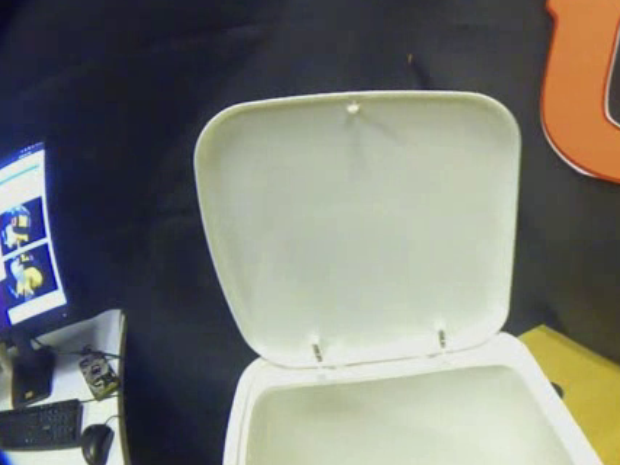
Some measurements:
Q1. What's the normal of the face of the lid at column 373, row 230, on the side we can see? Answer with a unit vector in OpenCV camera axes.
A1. x=-0.21, y=0.33, z=-0.92

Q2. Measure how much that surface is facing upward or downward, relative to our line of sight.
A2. downward by 19 deg

